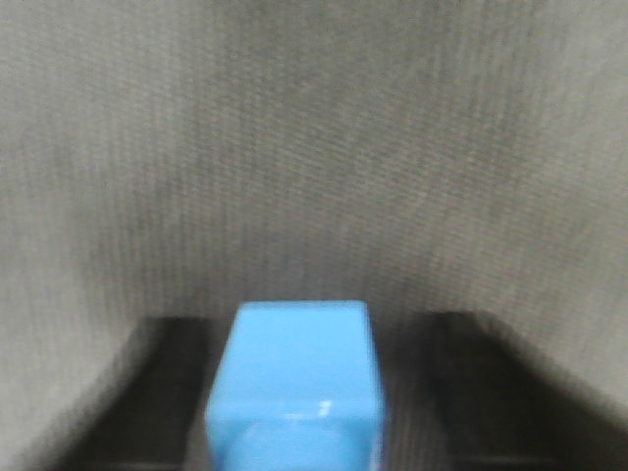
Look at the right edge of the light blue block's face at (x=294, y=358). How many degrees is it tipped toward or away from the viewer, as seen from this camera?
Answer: 5° toward
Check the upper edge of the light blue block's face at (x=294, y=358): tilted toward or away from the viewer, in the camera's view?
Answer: away
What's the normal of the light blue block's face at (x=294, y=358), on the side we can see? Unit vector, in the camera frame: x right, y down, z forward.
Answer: (-0.03, -0.94, -0.34)
